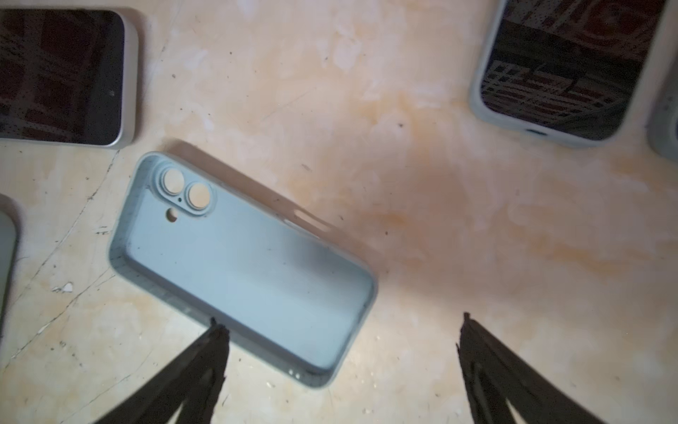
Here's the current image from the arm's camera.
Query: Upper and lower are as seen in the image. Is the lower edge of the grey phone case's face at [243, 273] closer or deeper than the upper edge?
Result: deeper
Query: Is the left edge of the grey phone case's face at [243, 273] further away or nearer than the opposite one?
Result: further away
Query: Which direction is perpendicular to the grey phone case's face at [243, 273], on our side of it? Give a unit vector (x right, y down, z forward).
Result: [-0.09, 0.07, -0.99]
